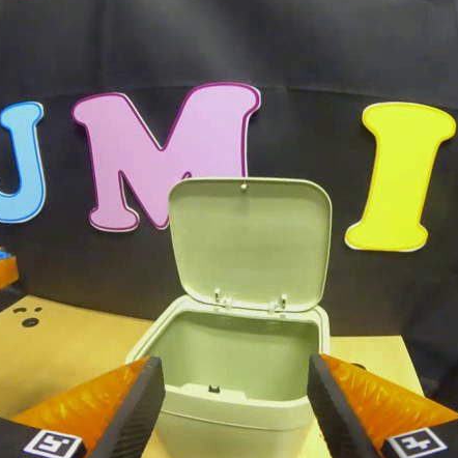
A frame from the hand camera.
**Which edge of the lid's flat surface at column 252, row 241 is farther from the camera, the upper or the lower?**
lower

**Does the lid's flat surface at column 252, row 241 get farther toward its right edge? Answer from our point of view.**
no

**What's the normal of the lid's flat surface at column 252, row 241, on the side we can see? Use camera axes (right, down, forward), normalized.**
(-0.27, 0.40, -0.87)

